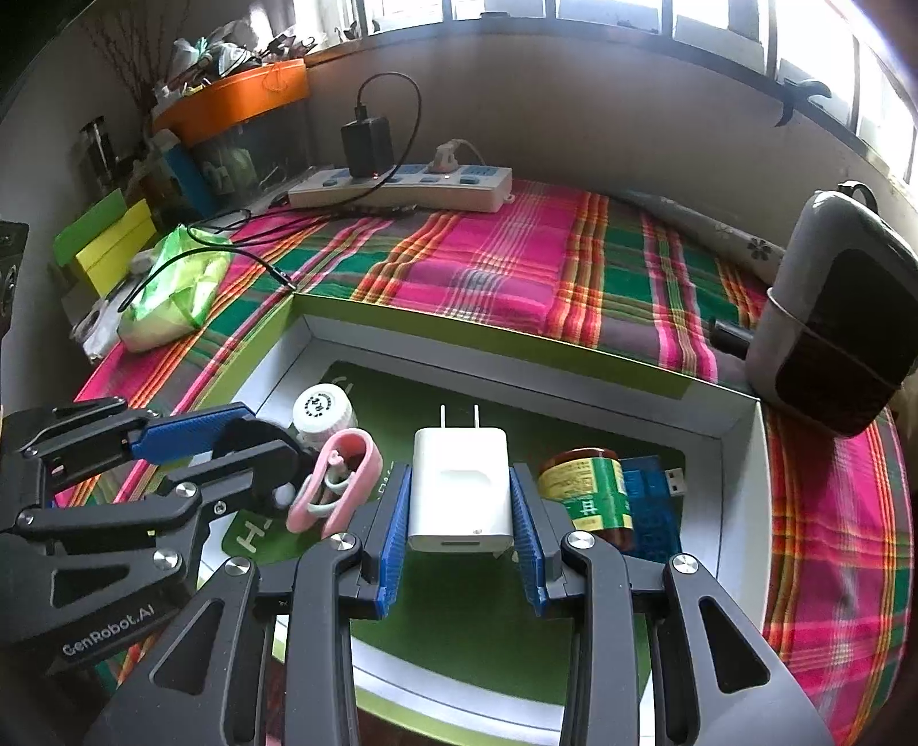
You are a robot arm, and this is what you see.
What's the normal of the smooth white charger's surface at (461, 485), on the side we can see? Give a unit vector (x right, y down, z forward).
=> [0.04, -0.66, -0.75]
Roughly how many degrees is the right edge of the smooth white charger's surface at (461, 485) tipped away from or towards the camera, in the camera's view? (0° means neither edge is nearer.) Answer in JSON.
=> {"direction": "away", "degrees": 3}
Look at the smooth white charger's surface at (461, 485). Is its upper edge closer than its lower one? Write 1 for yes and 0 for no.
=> 0
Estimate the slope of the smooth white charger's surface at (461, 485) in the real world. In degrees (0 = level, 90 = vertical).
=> 5 deg.
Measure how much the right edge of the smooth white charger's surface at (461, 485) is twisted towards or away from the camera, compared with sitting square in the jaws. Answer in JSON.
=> {"direction": "away", "degrees": 2}
